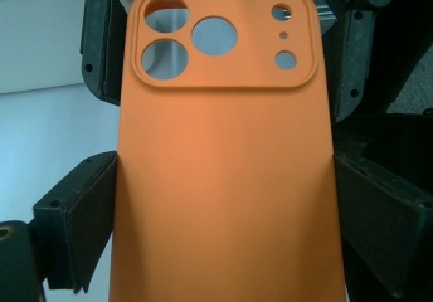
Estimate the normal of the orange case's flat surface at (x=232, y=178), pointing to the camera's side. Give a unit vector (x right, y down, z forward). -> (0.08, -0.20, -0.98)
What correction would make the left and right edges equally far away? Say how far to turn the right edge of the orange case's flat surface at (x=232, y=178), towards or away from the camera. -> Turn it 8 degrees towards the camera.
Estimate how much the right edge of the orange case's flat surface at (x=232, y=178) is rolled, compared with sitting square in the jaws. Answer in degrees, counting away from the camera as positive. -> 0
